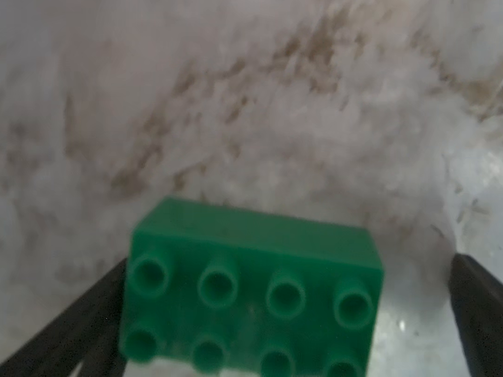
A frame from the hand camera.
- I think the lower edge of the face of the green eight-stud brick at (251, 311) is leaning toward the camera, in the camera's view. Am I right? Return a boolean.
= false
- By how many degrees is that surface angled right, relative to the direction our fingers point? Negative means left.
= 2
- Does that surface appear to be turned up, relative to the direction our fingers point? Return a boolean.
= true
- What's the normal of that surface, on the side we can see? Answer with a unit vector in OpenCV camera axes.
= (-0.11, 0.29, -0.95)
